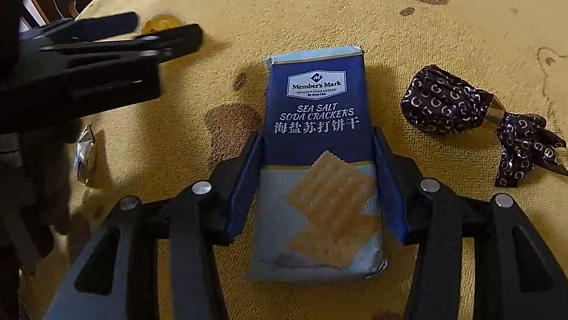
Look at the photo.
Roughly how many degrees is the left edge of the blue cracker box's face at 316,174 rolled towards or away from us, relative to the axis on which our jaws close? 9° away
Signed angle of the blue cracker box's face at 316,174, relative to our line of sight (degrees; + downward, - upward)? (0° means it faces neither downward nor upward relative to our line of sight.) -17
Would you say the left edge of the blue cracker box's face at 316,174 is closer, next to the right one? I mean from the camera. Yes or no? No
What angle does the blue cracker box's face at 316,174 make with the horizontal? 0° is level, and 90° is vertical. 0°
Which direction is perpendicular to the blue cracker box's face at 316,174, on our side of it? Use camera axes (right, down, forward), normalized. (-0.26, -0.34, -0.90)
